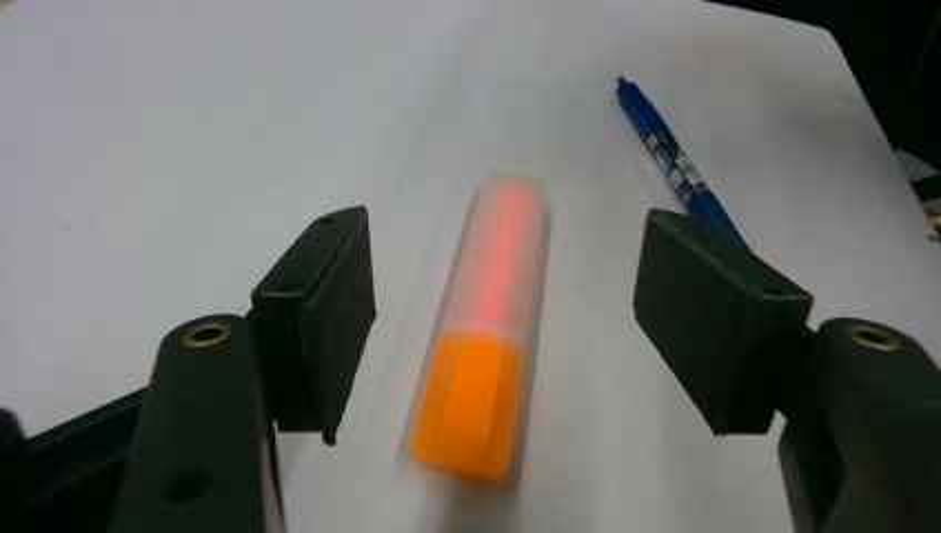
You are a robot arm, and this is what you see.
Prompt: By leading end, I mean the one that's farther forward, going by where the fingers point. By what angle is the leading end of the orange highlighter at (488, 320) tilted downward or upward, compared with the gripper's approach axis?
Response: upward by 31 degrees

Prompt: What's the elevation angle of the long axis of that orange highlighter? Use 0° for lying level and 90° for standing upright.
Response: 1 degree

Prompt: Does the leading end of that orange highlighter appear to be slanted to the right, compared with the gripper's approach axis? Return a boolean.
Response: true

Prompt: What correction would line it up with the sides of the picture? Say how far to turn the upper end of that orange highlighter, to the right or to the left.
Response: turn it to the left by 11 degrees

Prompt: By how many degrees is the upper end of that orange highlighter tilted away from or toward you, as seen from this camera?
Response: away from me by 38 degrees

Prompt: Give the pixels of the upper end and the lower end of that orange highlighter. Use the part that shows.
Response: (516, 175) and (457, 473)

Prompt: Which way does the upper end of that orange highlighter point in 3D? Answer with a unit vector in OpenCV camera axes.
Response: x=0.18, y=-0.74, z=0.64

